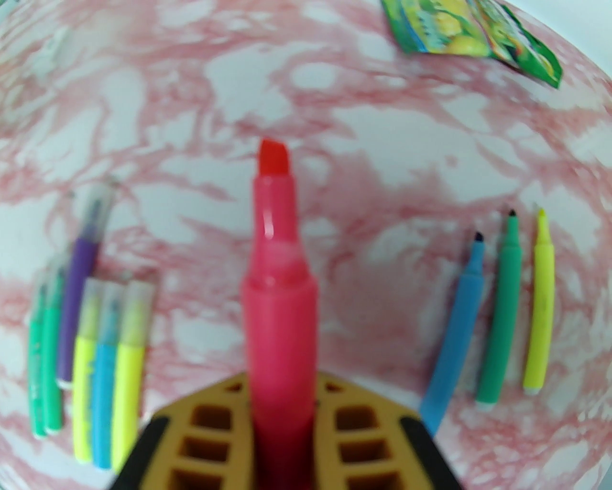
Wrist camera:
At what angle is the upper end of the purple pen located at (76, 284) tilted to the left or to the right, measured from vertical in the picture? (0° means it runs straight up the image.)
13 deg right
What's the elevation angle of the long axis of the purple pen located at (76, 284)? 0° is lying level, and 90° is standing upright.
5 deg
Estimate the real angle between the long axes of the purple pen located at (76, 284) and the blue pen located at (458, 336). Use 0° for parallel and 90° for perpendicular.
8 deg
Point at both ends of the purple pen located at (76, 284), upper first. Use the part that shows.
(108, 181) and (61, 388)
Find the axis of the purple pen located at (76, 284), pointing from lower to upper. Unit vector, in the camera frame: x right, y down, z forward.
x=0.18, y=-0.95, z=0.26
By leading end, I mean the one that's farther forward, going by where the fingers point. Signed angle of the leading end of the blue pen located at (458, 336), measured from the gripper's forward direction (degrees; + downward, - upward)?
-51
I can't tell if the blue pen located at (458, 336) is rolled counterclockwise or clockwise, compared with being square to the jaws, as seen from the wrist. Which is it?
CW
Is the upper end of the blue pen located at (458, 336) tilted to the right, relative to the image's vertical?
yes
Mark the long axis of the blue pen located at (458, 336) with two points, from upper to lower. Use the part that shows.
(479, 232) and (422, 434)
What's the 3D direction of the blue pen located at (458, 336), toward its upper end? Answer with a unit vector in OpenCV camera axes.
x=0.29, y=-0.94, z=0.18
